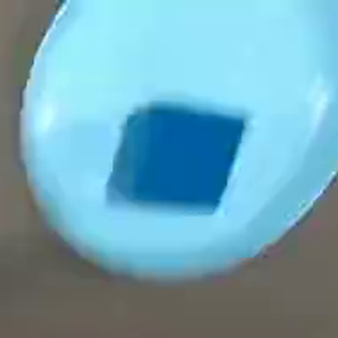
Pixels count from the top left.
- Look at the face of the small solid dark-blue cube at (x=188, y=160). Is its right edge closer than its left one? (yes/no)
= No
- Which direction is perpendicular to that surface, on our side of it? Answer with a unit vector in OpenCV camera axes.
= (0.37, -0.03, -0.93)
